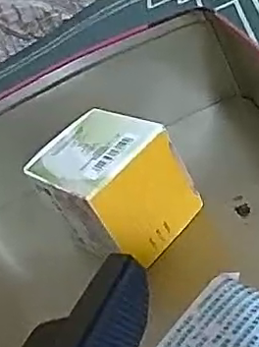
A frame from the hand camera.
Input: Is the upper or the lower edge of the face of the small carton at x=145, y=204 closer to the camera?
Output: upper
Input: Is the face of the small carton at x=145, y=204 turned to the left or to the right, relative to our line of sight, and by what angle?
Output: 38° right
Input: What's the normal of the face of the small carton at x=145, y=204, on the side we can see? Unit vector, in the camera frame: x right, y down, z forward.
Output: [0.57, 0.24, -0.78]
